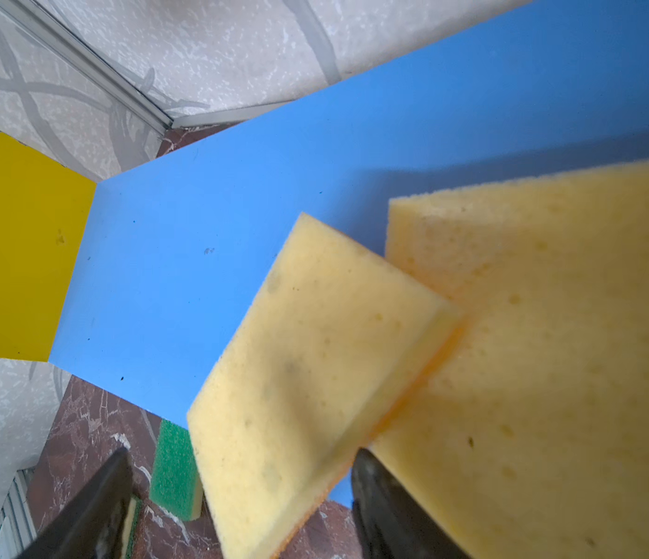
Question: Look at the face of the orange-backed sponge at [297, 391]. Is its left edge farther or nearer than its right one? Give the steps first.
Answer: Normal (right, down, forward): (-0.61, -0.27, -0.75)
Result: Farther.

